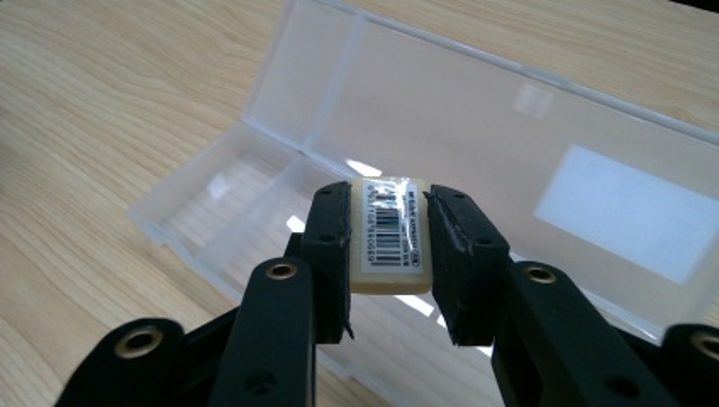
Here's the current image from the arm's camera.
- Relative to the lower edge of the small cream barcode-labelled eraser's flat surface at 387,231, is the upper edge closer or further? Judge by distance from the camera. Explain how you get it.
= Normal (right, down, forward): x=0.04, y=-0.55, z=-0.83
Result: further
